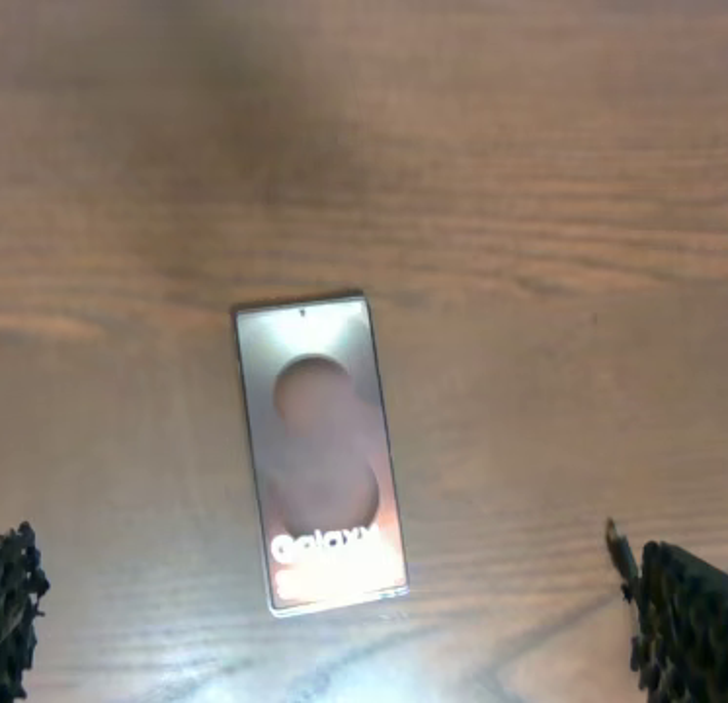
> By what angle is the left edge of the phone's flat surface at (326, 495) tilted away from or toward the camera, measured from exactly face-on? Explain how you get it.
Normal (right, down, forward): (0.15, -0.16, -0.97)
Result: 6 degrees toward the camera
